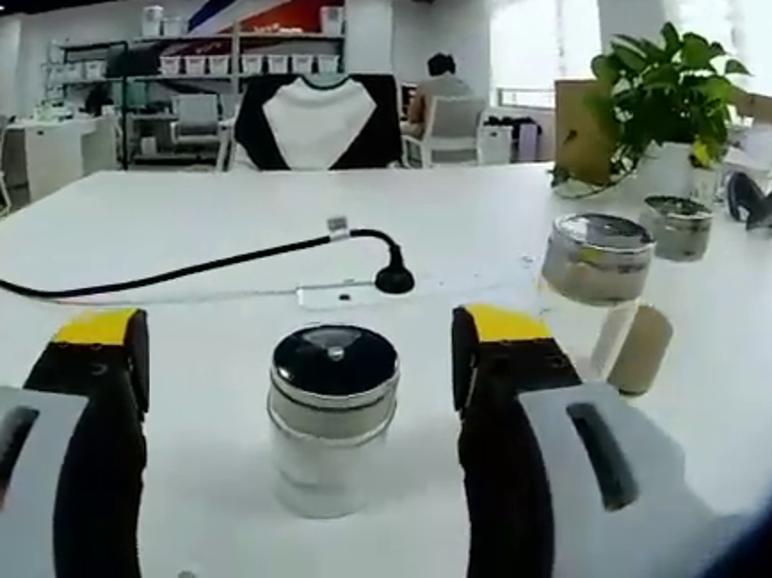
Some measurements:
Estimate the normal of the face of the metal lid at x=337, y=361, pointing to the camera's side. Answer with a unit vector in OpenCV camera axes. x=0.09, y=-0.84, z=-0.53
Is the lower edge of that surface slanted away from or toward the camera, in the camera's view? Toward.
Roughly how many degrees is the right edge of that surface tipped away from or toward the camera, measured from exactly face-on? Away by 4 deg.
